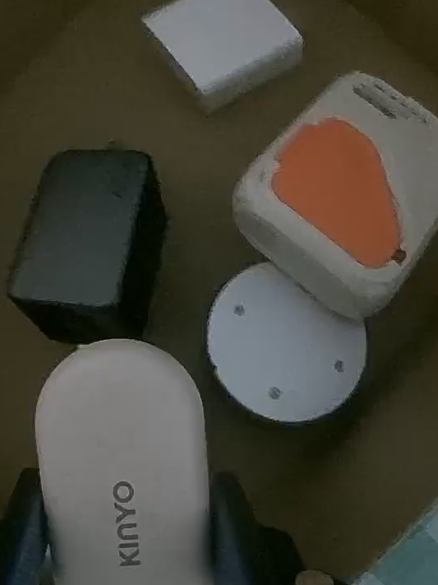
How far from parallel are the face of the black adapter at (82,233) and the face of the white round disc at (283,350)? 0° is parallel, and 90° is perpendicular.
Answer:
16°
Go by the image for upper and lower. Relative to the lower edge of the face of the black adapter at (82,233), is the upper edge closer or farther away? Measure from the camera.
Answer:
farther away
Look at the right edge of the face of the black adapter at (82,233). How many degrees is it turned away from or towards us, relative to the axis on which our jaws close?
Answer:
15° towards us
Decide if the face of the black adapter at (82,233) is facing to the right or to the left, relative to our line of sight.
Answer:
to the left
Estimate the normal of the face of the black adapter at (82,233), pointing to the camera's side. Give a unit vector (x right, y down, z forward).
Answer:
[-0.09, -0.39, -0.92]
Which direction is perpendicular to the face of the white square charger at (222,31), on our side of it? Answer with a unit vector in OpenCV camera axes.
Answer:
[-0.05, -0.07, -1.00]
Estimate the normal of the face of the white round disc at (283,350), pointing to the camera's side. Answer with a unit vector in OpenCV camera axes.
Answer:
[-0.04, -0.13, -0.99]
